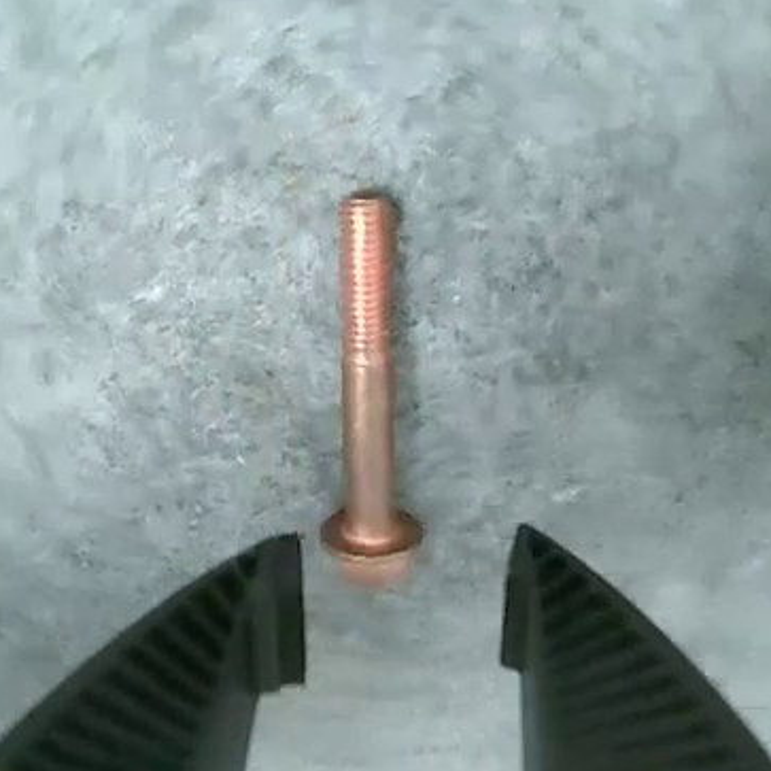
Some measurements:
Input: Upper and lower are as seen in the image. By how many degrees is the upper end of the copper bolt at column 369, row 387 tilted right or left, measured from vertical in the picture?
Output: 1° left
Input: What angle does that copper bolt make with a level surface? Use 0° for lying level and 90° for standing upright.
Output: 3°
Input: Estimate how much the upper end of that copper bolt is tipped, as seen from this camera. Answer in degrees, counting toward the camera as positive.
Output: 23
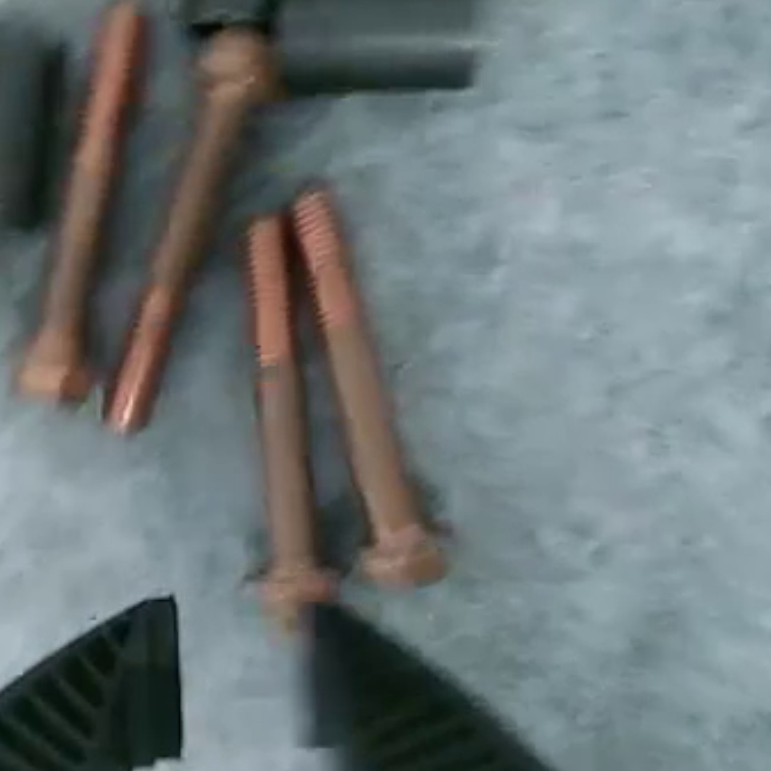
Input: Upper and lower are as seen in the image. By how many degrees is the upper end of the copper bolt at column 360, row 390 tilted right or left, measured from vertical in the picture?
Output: 14° left
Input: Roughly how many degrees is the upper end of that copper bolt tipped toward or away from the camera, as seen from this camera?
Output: 5° away from the camera
